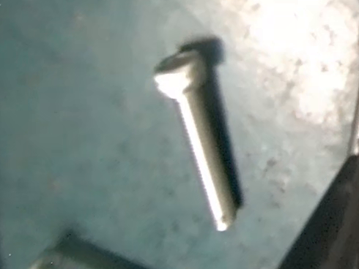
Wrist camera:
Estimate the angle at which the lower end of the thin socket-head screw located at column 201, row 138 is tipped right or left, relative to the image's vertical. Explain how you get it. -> Ends: lower column 229, row 227; upper column 174, row 54
Result: 18 degrees right
